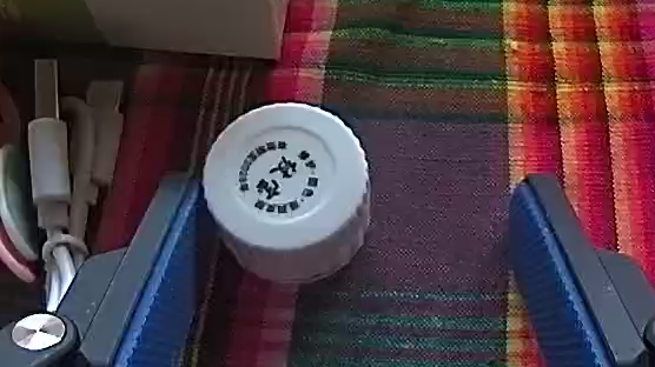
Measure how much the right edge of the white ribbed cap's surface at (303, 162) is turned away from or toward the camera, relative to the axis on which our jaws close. toward the camera by 5°
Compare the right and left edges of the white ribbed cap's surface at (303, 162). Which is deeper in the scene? the left edge
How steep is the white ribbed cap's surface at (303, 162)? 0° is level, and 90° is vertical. 5°
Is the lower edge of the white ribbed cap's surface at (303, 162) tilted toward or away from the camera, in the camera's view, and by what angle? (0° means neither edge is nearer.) toward the camera by 22°
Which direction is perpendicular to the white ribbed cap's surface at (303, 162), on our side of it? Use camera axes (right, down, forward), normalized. x=-0.11, y=-0.35, z=-0.93
